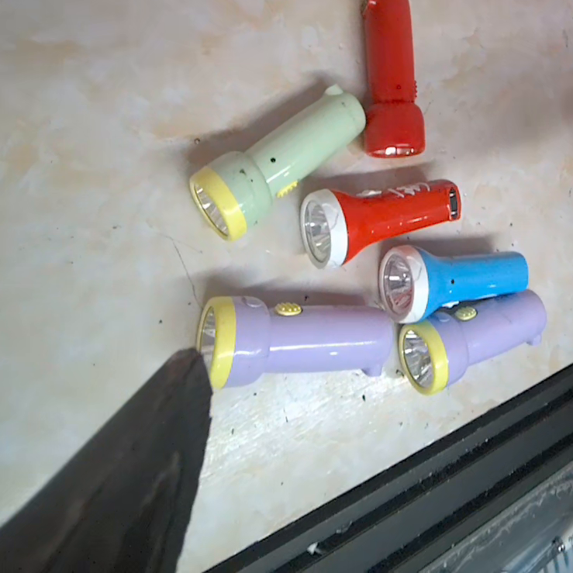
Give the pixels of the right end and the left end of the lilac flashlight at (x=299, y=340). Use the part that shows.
(x=396, y=340) and (x=196, y=340)
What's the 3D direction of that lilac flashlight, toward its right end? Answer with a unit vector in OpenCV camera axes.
[0.89, 0.08, 0.44]
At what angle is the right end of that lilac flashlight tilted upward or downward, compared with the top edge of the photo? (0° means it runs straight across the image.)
0 degrees
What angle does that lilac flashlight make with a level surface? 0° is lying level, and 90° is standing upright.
7 degrees
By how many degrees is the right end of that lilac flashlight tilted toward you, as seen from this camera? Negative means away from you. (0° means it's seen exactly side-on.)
-29
